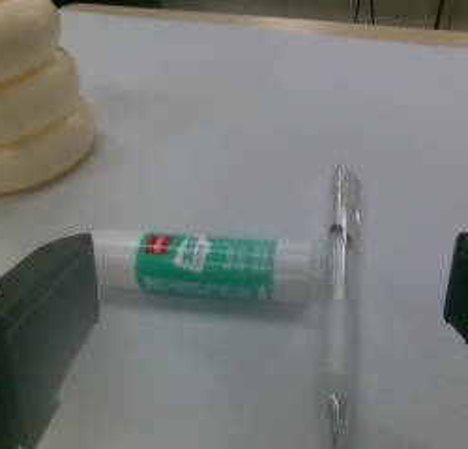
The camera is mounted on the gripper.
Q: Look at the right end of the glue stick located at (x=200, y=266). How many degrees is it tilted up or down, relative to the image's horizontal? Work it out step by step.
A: Ends: right (x=309, y=273); left (x=87, y=260)
Result: down by 3°
